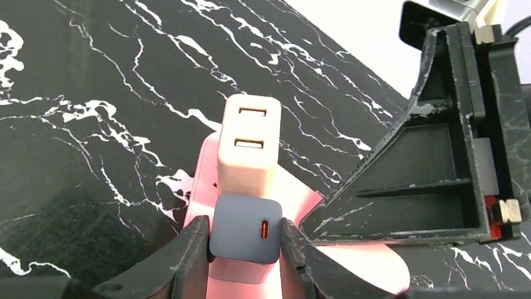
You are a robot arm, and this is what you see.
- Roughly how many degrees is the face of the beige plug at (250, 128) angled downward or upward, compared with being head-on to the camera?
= Upward by 39 degrees.
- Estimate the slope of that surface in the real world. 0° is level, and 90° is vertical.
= 21 degrees.
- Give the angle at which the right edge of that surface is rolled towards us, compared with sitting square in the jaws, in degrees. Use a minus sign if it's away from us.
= -3
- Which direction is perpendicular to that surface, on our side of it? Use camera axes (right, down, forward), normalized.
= (0.10, -0.59, -0.80)
